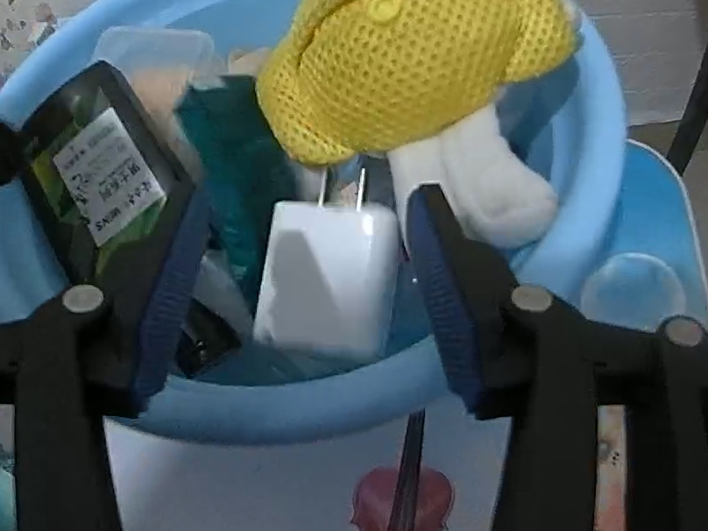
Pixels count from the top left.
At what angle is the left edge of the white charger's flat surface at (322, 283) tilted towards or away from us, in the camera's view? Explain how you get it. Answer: Normal (right, down, forward): (-0.26, -0.18, -0.95)
Result: 18 deg away
